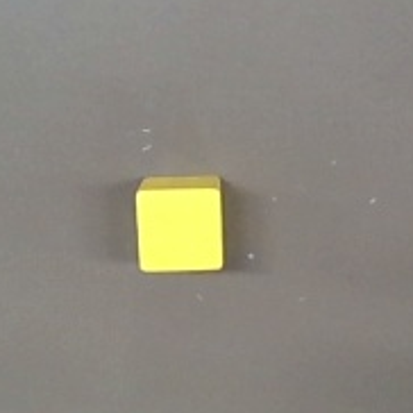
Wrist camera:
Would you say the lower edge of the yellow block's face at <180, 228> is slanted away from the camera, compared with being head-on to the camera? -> Yes.
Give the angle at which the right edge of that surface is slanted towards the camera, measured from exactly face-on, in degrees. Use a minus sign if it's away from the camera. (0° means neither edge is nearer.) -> 5
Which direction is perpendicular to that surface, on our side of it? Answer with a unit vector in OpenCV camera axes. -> x=-0.06, y=0.17, z=-0.98
